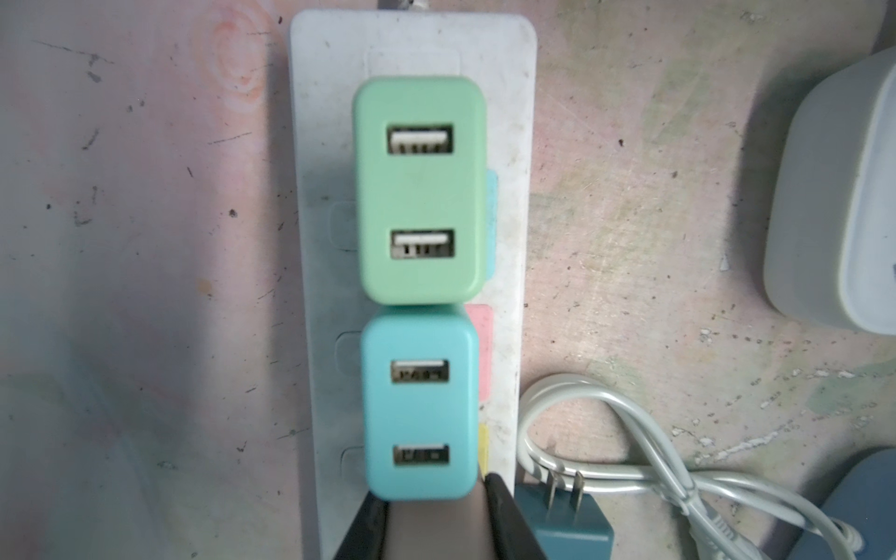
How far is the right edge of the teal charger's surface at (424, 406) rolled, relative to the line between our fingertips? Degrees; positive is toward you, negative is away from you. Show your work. Normal (right, down, forward): (0.07, 0.07, -1.00)
Line between the fingertips: (1.00, 0.00, 0.05)
Result: -1
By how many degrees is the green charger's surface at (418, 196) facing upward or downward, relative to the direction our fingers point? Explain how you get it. Normal (right, down, forward): (0.06, 0.06, -1.00)
Fingers: (-0.05, -0.38, 0.92)
Result: up by 19 deg
